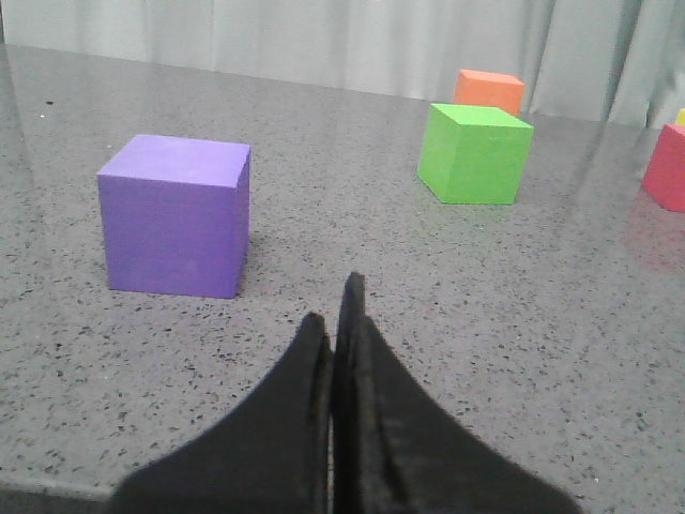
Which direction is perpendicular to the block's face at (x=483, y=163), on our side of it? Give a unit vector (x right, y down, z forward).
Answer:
x=0.20, y=0.50, z=-0.84
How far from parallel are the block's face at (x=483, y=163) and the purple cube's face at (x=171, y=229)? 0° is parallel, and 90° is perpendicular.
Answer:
9 deg
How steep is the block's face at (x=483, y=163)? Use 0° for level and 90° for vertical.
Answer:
90 deg
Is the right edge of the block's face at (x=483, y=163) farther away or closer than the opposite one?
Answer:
farther away
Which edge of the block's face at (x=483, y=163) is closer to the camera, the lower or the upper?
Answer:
upper
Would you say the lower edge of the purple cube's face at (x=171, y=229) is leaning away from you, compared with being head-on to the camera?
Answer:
yep
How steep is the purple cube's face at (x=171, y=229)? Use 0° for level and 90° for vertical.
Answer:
88 deg
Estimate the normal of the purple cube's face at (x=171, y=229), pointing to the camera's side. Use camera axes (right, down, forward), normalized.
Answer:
x=0.05, y=0.48, z=-0.88
